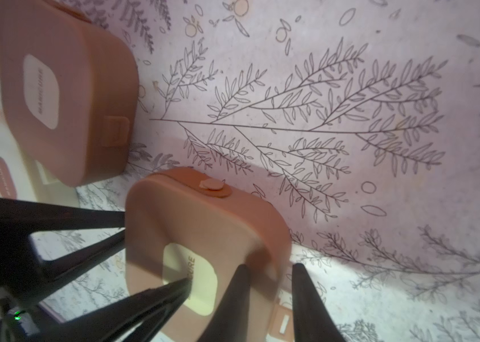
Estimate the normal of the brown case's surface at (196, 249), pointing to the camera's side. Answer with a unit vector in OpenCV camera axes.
x=-0.49, y=0.21, z=-0.85
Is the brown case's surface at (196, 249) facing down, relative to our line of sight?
yes
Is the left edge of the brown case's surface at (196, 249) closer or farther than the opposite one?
farther
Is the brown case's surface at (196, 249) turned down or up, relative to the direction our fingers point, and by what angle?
14 degrees up
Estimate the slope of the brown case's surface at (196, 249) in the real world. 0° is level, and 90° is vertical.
0 degrees
